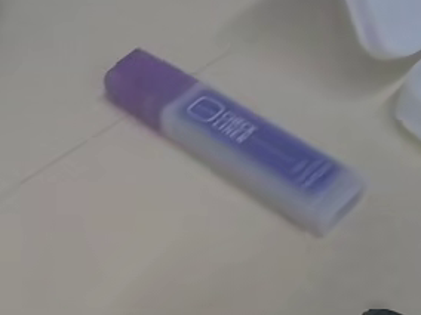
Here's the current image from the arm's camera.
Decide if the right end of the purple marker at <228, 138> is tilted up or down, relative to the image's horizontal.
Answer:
down
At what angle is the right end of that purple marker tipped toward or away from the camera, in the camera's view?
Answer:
toward by 29 deg
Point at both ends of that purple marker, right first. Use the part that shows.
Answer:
<345, 215> and <112, 63>
